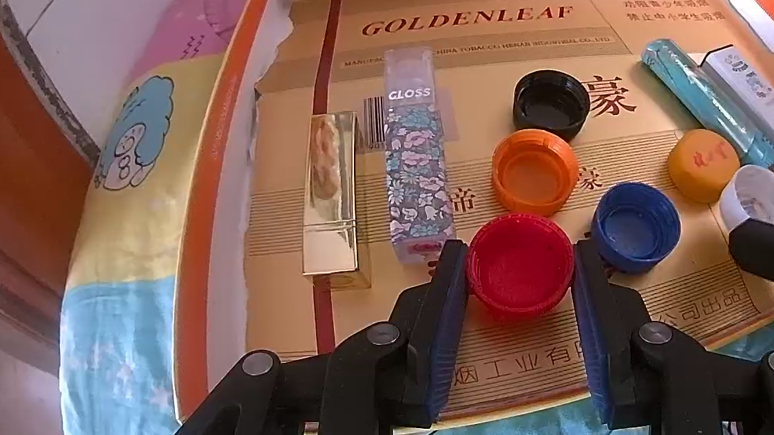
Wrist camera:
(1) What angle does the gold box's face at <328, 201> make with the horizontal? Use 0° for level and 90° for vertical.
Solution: 4 deg
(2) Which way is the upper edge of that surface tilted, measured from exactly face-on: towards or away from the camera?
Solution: away
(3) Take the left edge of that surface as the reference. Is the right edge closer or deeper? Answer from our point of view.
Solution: closer
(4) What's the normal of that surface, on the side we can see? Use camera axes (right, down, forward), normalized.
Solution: x=-0.14, y=-0.42, z=-0.90
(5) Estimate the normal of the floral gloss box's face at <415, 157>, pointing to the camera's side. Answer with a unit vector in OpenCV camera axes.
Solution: x=-0.15, y=-0.40, z=-0.90
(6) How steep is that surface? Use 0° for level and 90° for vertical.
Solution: 5 deg
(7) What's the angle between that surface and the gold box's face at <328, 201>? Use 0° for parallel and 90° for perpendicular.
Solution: 1 deg
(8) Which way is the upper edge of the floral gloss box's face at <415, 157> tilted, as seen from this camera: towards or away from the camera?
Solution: away
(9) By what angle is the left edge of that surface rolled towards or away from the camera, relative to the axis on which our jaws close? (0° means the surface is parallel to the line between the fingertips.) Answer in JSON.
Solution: {"direction": "towards", "degrees": 7}
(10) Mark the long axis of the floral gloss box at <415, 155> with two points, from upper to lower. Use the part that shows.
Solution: <408, 46> and <426, 263>
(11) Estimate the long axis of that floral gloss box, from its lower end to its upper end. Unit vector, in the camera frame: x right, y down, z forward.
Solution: x=-0.05, y=-0.91, z=0.41
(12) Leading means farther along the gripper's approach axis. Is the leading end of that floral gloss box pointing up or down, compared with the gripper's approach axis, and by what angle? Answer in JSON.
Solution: {"direction": "up", "degrees": 42}
